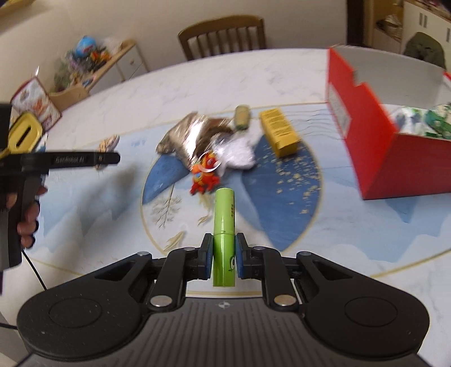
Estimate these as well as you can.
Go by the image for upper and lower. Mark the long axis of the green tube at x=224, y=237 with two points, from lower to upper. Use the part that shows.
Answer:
x=223, y=286 and x=225, y=188
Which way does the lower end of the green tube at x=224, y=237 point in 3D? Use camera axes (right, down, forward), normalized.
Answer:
x=-0.01, y=0.81, z=-0.59
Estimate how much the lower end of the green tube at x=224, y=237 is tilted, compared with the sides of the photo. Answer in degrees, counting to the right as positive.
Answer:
-1
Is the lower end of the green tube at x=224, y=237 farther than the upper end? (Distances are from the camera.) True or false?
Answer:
false
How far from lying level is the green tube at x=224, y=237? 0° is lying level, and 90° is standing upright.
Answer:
1°
